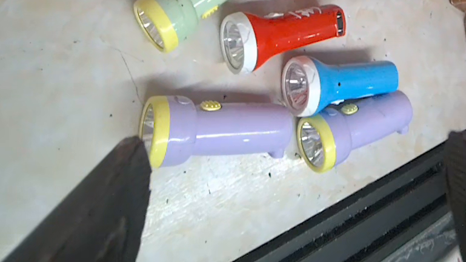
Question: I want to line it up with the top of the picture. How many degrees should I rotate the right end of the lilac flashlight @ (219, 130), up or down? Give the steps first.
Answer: Ends: right (295, 130); left (139, 130)
Result: 0 degrees

